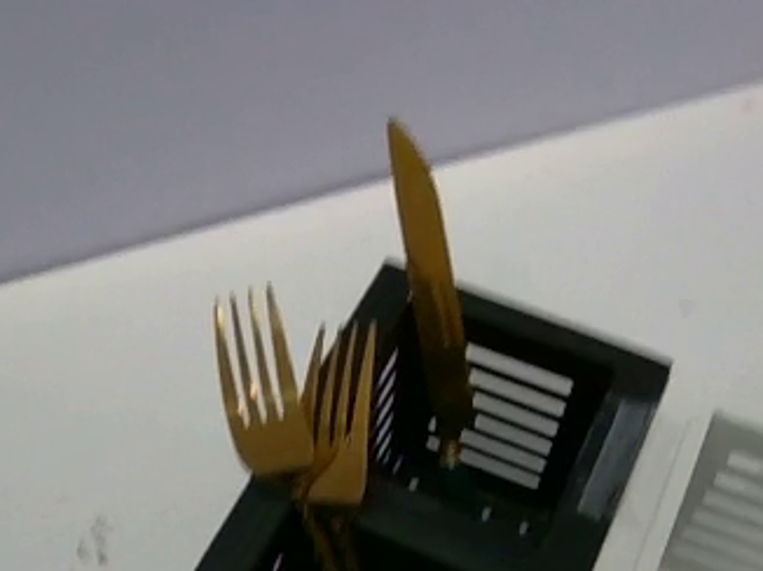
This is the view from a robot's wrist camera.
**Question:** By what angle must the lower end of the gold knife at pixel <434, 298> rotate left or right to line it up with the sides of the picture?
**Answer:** Turn it left by 10 deg.

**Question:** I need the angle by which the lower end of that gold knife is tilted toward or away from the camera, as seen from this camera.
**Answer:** Away by 9 deg.

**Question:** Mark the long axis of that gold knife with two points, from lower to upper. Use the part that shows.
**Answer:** <465, 465> and <401, 117>

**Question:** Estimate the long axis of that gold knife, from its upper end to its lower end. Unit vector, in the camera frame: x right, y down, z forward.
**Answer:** [0.21, 0.97, 0.12]

